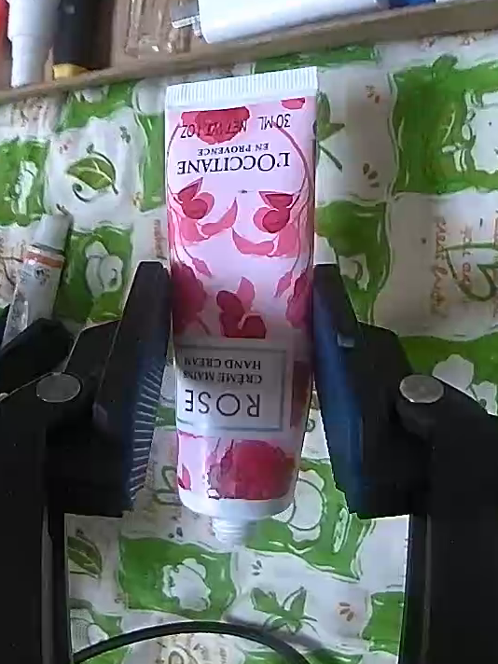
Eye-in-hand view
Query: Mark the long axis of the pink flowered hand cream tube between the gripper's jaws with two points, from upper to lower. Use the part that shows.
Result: (241, 67) and (244, 526)
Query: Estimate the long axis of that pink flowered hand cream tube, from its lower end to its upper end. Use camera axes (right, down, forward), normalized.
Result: [-0.01, -1.00, 0.04]
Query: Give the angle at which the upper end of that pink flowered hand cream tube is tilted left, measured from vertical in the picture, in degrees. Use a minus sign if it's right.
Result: 0
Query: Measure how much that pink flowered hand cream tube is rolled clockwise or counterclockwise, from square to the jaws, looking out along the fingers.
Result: 0°
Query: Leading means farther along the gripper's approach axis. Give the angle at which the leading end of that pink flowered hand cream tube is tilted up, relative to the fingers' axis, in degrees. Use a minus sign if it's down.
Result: 54
